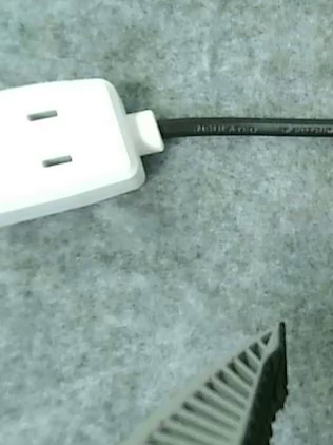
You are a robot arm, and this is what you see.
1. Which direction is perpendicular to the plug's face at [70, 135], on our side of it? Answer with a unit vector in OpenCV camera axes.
x=-0.04, y=-0.08, z=-1.00
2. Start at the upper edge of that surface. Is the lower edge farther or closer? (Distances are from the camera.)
closer
